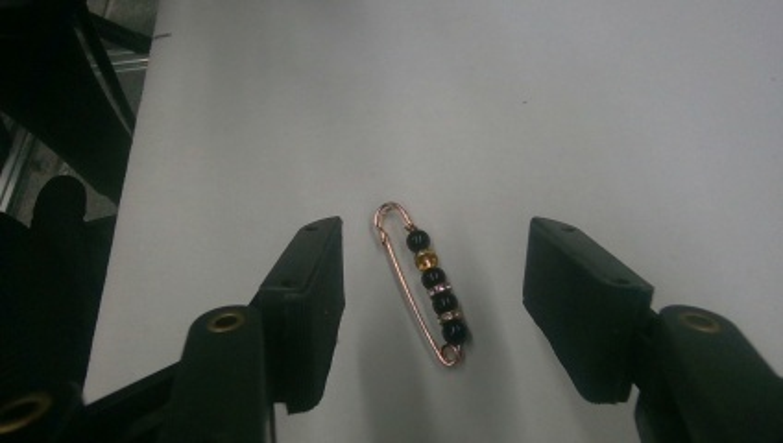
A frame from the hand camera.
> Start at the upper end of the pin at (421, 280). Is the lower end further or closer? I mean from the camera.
closer
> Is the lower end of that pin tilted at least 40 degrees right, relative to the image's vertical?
no
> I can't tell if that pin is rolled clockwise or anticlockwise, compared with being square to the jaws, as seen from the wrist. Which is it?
anticlockwise
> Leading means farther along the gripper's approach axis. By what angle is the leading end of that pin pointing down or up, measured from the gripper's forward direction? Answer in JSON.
{"direction": "up", "degrees": 41}
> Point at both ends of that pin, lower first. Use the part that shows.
(459, 362) and (386, 203)
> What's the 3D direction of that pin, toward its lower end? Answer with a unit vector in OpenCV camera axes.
[0.37, 0.80, -0.47]
